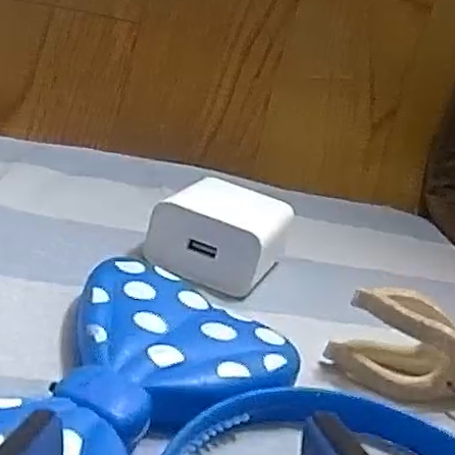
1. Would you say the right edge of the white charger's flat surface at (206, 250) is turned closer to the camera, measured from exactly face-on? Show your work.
Normal (right, down, forward): x=-0.26, y=0.10, z=-0.96
Result: yes
